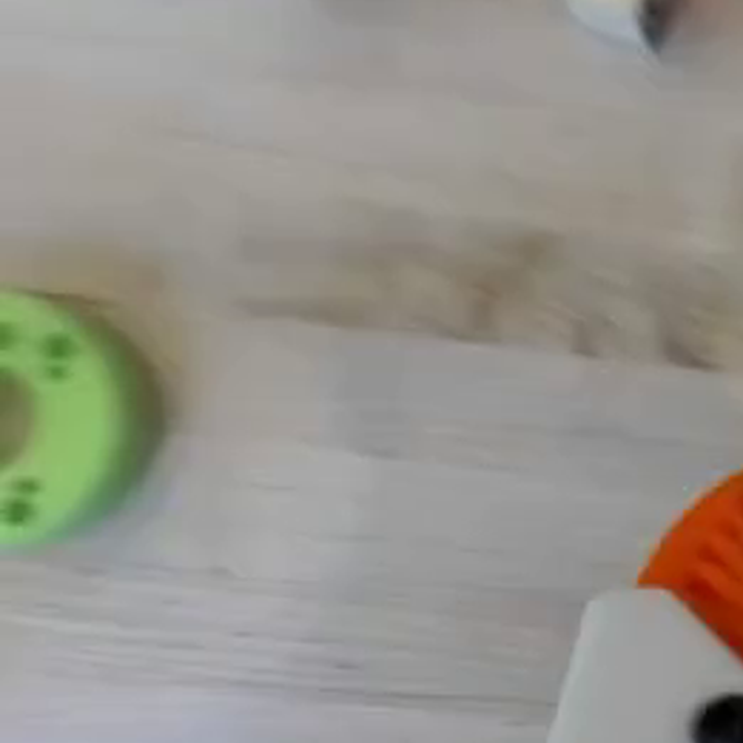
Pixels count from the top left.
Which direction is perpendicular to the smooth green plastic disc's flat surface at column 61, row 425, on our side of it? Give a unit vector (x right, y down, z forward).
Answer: [-0.37, -0.10, -0.92]
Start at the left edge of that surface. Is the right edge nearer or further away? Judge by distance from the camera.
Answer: Nearer.
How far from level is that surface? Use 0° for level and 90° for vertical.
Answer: 1 degree.
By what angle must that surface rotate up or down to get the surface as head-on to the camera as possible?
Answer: Turn it down by 4 degrees.
